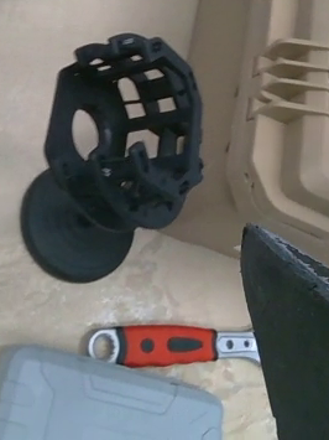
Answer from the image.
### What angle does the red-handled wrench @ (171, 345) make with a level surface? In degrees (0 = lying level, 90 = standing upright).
1°

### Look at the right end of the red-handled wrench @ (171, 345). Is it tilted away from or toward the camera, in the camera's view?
away

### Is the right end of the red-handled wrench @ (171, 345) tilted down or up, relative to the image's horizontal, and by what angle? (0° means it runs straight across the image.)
0°

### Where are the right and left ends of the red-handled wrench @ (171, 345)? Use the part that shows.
(257, 346) and (88, 345)

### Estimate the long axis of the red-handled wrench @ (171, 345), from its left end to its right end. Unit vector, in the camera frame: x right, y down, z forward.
x=0.84, y=0.10, z=0.53

